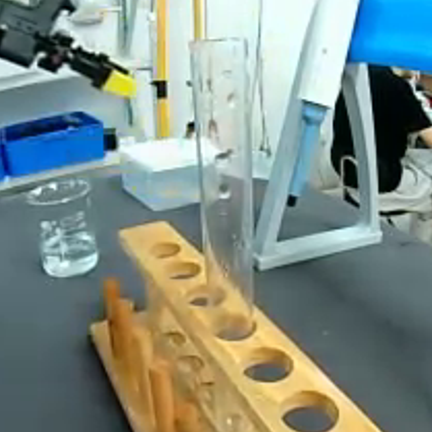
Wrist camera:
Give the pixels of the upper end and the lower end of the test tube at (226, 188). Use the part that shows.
(215, 39) and (235, 340)
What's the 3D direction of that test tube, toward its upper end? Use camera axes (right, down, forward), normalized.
[-0.07, -0.91, -0.40]
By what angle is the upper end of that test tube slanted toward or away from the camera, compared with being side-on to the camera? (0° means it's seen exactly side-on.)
toward the camera by 23°
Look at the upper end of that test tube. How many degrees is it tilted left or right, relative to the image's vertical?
left by 4°
